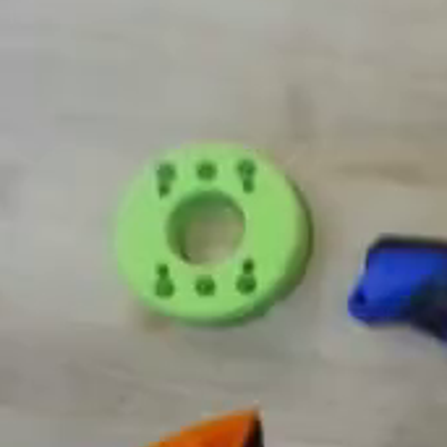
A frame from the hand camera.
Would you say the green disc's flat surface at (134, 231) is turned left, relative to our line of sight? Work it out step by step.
Normal (right, down, forward): x=-0.30, y=-0.34, z=-0.89
Result: yep

